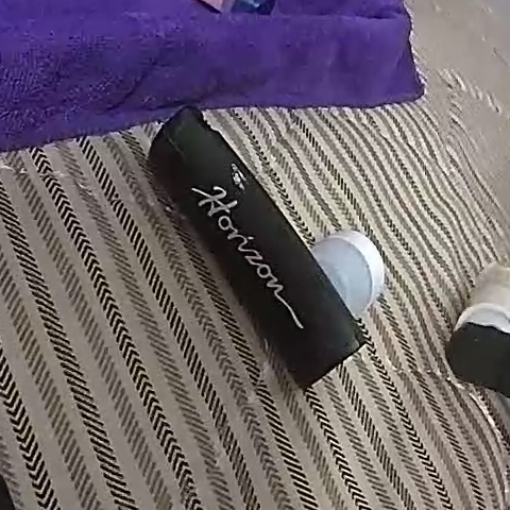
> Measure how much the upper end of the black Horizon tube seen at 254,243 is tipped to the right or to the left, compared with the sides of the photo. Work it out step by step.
Ends: upper 163,123; lower 335,369
Result: 35° left
